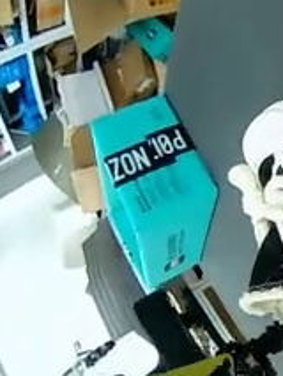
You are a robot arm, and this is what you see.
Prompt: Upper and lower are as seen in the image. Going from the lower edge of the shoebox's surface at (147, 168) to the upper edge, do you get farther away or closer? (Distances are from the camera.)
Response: Farther away

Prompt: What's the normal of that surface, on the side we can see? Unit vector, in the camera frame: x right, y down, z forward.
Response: (-0.02, -0.49, -0.87)

